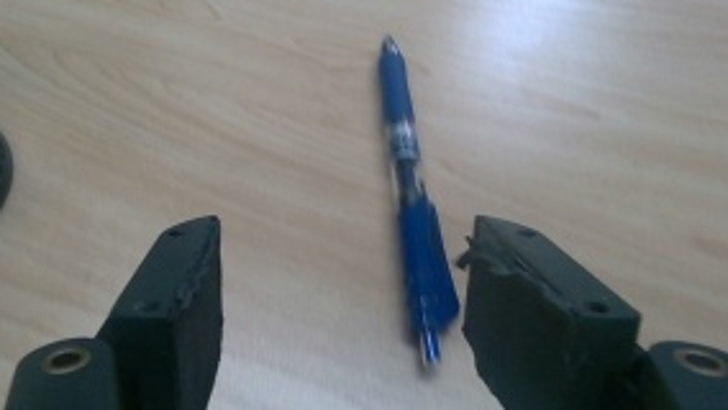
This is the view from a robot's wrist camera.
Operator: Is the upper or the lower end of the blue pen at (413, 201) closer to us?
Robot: lower
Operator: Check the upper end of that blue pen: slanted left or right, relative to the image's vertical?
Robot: left
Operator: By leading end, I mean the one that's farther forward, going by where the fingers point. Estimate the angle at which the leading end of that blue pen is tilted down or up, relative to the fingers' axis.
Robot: up by 39 deg
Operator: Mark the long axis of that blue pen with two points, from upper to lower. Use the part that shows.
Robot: (383, 38) and (443, 363)
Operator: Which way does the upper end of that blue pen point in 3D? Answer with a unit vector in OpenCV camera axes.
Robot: x=-0.10, y=-0.81, z=0.58
